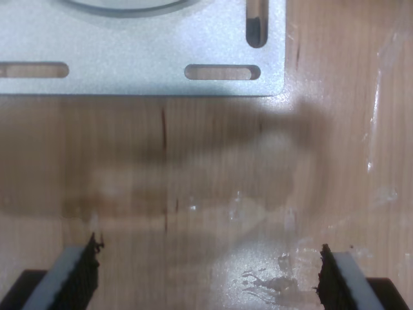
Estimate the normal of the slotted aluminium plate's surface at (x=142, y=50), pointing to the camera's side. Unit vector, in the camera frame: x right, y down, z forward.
[0.09, 0.17, -0.98]

